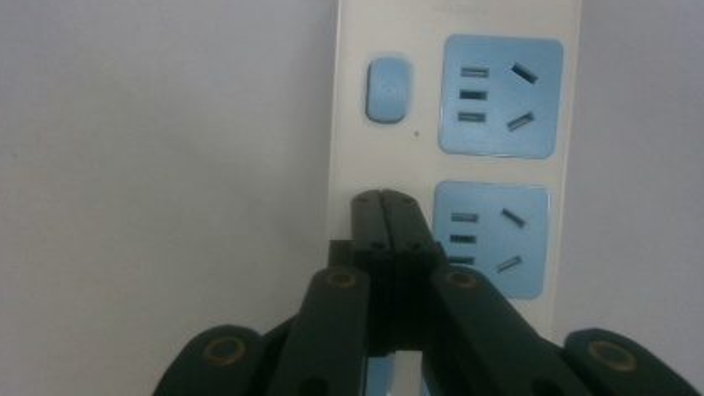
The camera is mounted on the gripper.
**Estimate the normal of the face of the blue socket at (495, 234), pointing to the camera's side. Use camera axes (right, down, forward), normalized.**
[-0.01, 0.08, -1.00]

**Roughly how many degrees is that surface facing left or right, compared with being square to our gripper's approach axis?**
2° left

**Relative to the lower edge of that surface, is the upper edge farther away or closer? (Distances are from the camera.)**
closer

